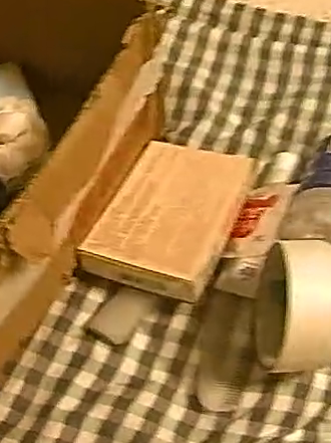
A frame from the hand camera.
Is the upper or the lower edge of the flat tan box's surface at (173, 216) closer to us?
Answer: Lower.
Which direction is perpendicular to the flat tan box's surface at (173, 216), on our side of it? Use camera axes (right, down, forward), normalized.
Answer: [-0.06, -0.58, -0.81]
